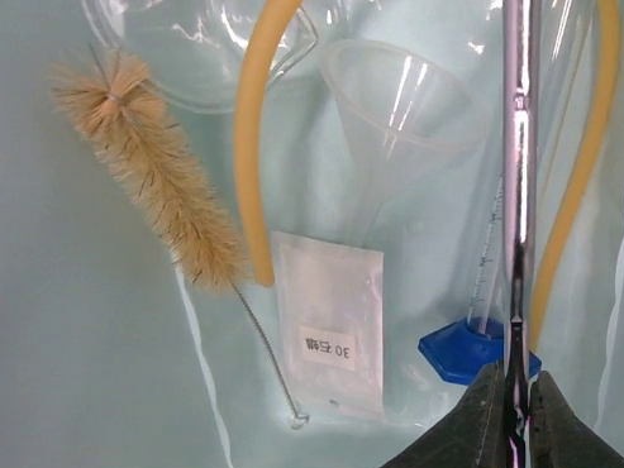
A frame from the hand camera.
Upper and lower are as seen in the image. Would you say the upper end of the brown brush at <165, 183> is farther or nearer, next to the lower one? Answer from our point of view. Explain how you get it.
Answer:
Ends: upper <84, 58>; lower <232, 287>
Axis, lower to upper (right, down, forward): x=-0.31, y=-0.77, z=-0.56
Result: Nearer
